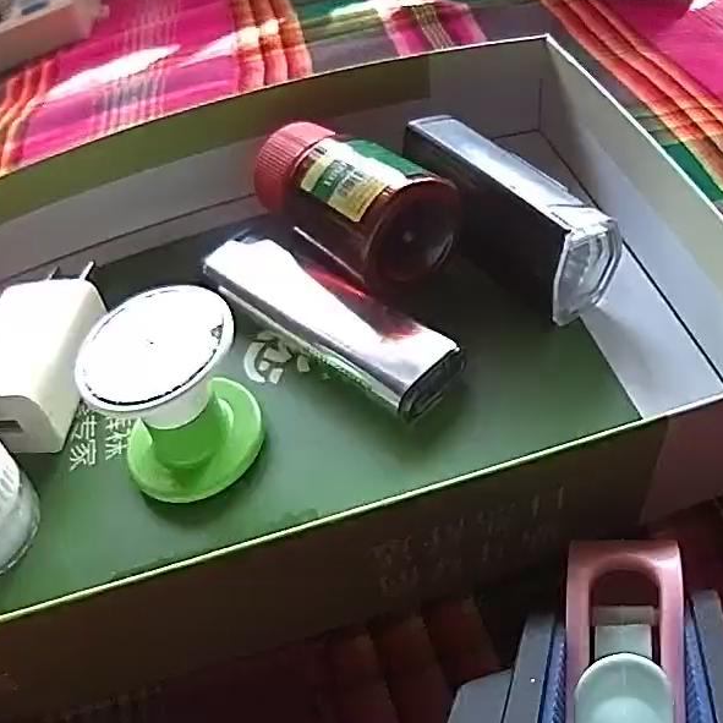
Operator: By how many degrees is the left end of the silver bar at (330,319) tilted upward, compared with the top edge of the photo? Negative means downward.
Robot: 34
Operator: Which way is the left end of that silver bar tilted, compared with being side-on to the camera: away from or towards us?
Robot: Away
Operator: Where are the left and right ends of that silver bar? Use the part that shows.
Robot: (216,242) and (445,396)
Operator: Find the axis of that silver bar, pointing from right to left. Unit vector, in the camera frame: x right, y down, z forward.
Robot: x=-0.68, y=-0.46, z=0.57
